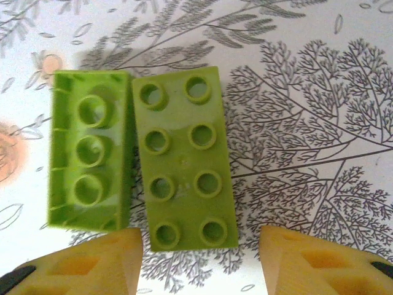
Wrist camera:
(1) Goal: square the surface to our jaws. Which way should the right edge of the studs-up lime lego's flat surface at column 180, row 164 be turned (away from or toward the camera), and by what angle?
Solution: turn it 6 degrees away from the camera
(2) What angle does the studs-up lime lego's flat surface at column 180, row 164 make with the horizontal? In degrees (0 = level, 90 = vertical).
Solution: 1 degree
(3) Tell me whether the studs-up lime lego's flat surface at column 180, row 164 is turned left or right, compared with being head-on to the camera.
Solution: left
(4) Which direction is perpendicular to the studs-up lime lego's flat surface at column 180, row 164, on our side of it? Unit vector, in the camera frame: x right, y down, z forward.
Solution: [-0.11, -0.01, -0.99]
